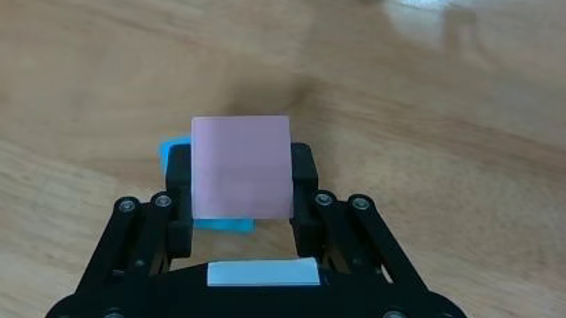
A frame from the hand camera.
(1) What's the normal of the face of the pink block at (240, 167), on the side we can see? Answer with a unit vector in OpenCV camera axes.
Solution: [0.10, -0.10, -0.99]
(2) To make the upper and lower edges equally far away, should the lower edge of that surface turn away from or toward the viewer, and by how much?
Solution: Turn it away from the viewer by 5 degrees
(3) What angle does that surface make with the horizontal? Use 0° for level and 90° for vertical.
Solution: 2 degrees
